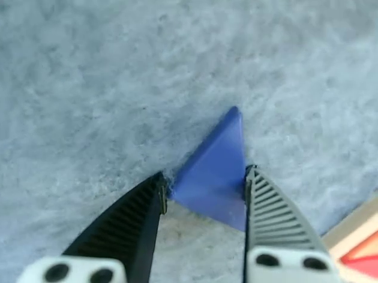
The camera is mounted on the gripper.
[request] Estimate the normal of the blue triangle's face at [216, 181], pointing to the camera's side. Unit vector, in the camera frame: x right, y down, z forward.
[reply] x=0.05, y=0.50, z=-0.87
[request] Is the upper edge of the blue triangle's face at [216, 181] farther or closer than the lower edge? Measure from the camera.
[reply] closer
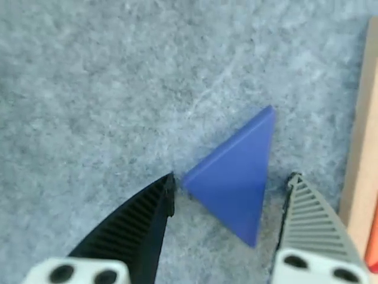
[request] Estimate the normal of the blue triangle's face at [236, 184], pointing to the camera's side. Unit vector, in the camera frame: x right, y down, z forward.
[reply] x=-0.04, y=0.40, z=-0.92
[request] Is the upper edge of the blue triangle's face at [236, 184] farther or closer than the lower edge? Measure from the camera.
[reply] closer
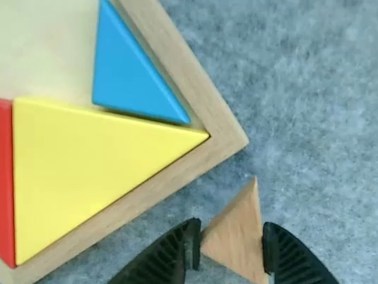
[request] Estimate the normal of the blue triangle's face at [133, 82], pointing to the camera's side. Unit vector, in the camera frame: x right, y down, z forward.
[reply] x=-0.14, y=0.20, z=-0.97
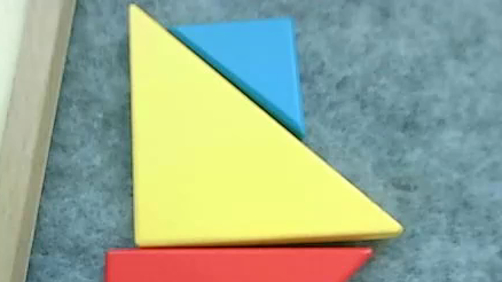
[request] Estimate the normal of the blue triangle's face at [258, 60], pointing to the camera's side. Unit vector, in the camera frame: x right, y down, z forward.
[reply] x=0.03, y=-0.37, z=-0.93
